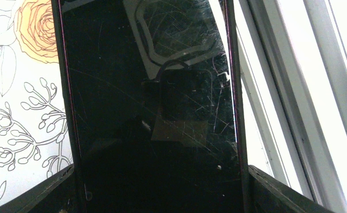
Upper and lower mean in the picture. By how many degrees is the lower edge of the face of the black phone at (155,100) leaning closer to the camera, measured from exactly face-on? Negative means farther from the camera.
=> -1
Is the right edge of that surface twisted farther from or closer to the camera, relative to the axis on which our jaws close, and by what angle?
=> 1 degree closer
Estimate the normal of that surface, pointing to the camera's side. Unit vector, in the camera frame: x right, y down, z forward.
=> (0.03, 0.05, -1.00)
